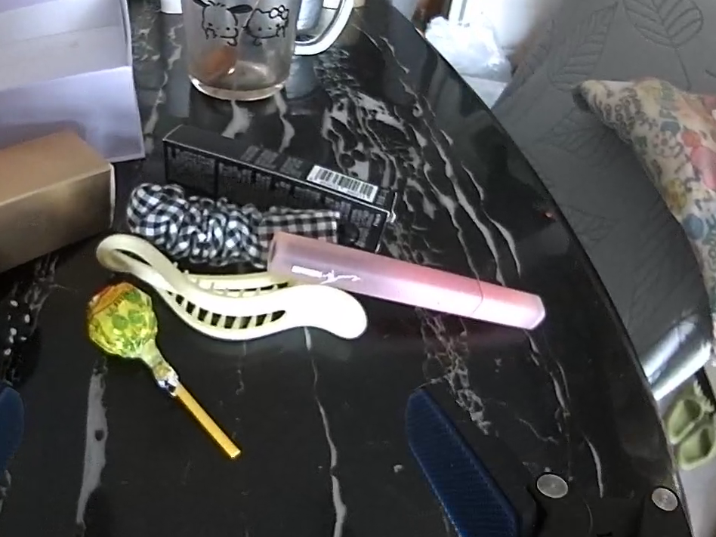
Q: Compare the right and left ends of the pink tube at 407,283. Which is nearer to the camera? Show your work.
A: Ends: left 269,250; right 544,316
Axis, right to left (right, down, forward): x=-0.91, y=-0.22, z=-0.34
Result: The left end.
